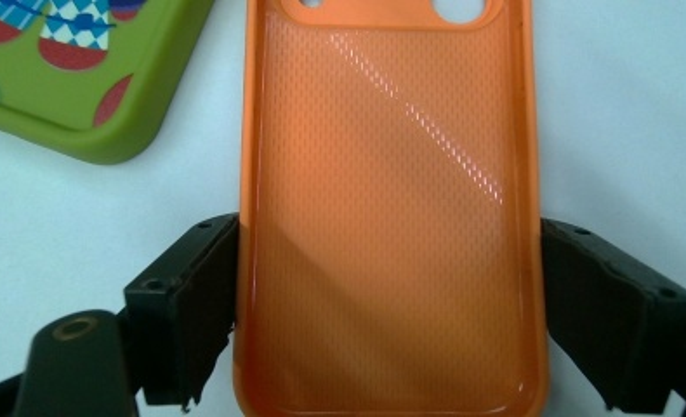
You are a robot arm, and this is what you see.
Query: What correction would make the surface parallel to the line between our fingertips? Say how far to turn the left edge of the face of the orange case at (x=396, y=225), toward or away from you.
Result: Turn it 1° toward me
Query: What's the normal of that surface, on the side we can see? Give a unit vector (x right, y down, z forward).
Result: [-0.03, -0.12, -0.99]
